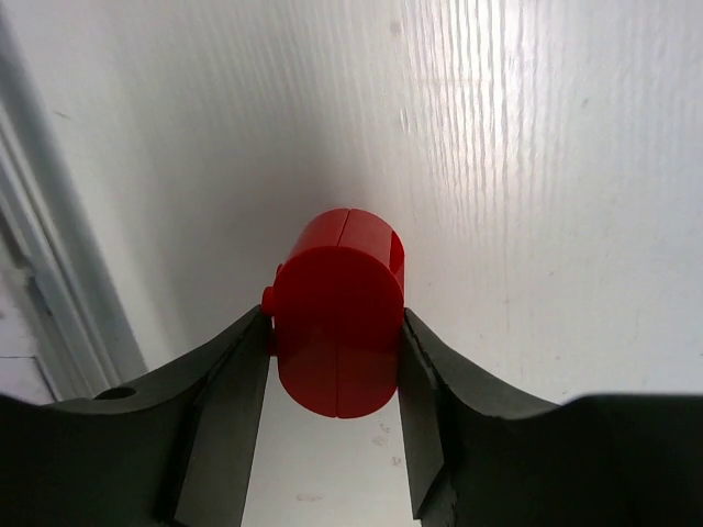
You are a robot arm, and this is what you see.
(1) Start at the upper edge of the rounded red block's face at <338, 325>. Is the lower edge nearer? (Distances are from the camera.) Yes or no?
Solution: no
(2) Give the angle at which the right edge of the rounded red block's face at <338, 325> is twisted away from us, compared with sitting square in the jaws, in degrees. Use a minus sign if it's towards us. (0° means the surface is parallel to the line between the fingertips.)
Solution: -5
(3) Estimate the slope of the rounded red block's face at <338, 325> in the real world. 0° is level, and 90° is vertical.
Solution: 5 deg
